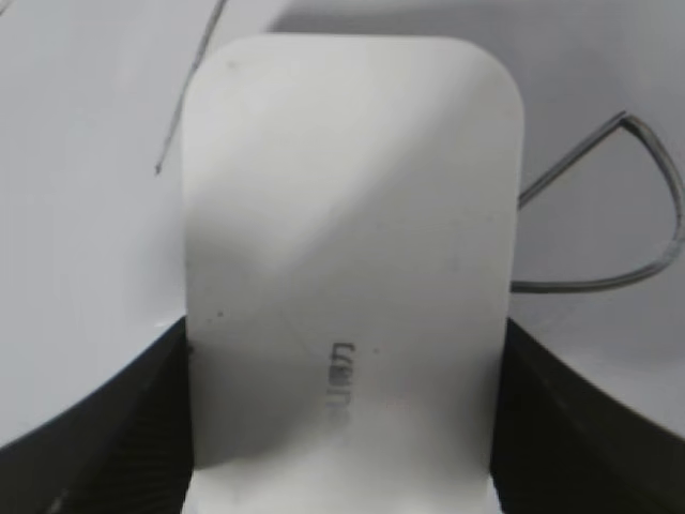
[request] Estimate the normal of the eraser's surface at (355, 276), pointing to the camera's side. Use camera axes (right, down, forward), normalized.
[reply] x=-0.03, y=0.20, z=-0.98
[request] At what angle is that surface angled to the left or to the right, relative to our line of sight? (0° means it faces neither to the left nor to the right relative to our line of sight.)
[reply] 0 degrees
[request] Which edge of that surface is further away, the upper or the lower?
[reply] Lower
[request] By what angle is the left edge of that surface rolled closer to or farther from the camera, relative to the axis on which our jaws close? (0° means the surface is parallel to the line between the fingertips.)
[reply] 3 degrees farther
